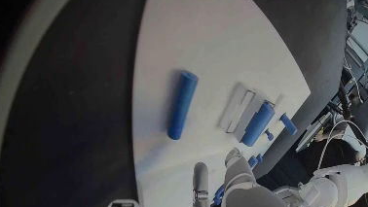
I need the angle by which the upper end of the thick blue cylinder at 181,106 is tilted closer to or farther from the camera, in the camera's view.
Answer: 26° closer.
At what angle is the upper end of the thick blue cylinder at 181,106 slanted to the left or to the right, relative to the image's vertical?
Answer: 15° right.
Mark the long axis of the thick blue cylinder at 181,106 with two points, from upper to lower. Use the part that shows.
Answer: 191,73 and 173,139
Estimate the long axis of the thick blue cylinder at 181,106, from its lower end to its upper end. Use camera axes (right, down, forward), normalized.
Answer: (0.29, -0.87, -0.41)
